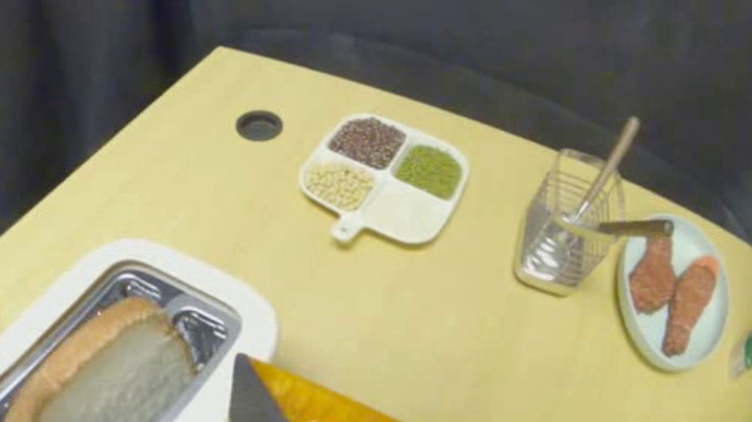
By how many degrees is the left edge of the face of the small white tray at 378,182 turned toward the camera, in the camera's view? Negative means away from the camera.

12

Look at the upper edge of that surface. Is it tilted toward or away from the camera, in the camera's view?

away

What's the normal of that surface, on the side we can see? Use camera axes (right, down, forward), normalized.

[0.17, -0.60, -0.78]

